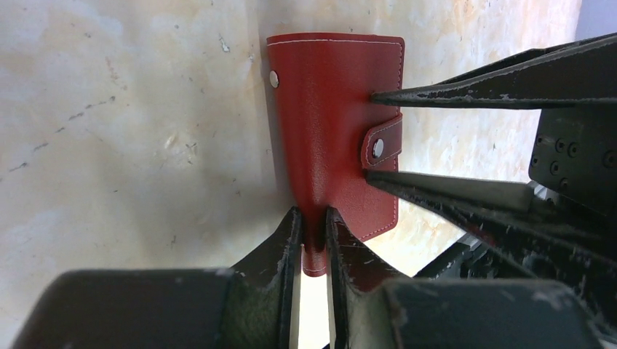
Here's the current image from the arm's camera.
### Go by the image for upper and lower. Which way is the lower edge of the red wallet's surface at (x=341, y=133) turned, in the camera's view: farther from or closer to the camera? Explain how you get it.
Normal (right, down, forward): x=0.60, y=0.21, z=-0.77
Result: Farther.

